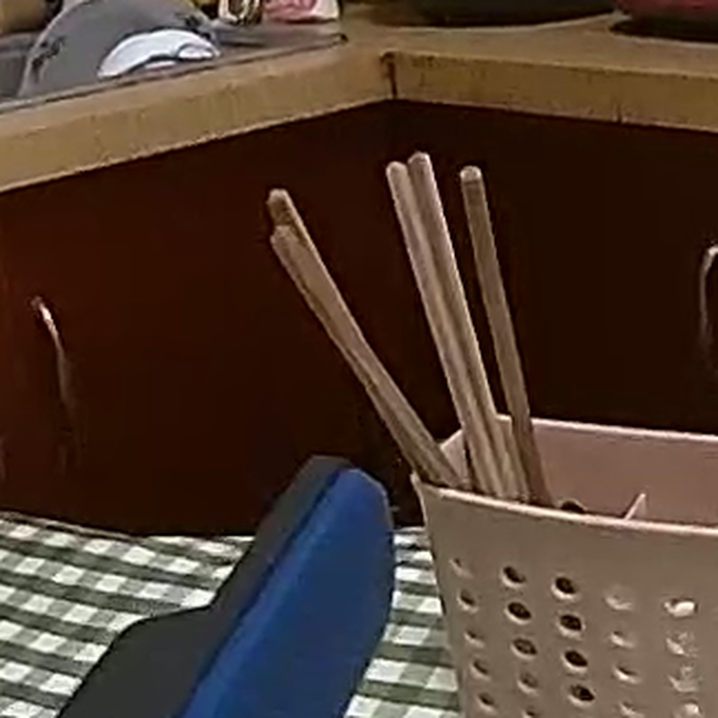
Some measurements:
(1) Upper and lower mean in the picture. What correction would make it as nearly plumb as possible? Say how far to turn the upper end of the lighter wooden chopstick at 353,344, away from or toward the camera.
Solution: turn it 5 degrees away from the camera
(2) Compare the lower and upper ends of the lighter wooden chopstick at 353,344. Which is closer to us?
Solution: the upper end
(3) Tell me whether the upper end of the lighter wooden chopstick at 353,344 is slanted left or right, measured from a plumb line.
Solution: left
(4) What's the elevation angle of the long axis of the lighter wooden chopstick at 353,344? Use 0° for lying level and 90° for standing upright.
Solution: 67 degrees
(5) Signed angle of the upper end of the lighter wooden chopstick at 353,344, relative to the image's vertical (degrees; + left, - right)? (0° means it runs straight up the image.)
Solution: 31
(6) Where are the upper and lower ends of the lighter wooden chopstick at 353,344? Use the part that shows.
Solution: 266,194 and 446,491
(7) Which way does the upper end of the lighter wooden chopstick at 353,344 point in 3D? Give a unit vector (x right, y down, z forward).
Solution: (-0.49, -0.79, -0.38)
